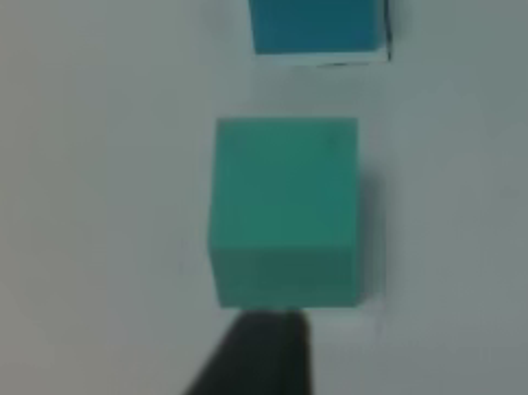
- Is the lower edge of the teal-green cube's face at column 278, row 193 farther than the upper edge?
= No.
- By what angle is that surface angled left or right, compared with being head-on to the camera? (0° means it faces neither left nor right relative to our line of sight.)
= Left by 2°.
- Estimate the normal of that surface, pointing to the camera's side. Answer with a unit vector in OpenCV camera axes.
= [-0.03, -0.46, -0.89]
